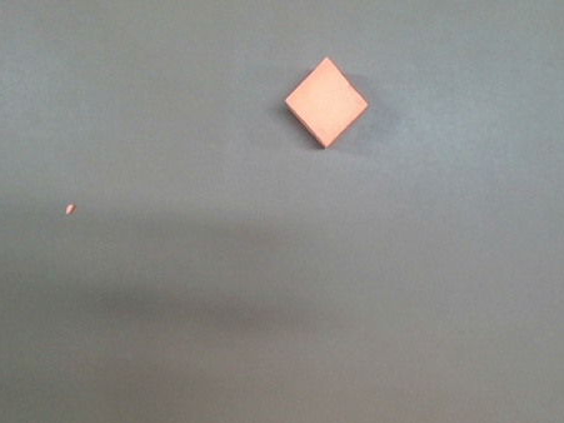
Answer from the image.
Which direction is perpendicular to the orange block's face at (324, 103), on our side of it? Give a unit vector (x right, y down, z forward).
x=-0.12, y=0.06, z=-0.99
